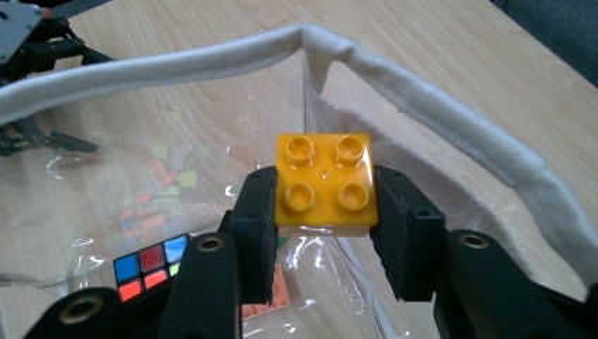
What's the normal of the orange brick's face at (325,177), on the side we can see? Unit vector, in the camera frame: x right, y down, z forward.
[-0.07, -0.39, -0.92]
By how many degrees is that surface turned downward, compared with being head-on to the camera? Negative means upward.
-22
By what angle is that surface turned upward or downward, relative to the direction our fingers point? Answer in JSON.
{"direction": "up", "degrees": 41}
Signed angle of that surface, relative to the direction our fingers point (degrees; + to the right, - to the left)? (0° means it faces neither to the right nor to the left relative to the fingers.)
-6
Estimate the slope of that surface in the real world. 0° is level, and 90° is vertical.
2°
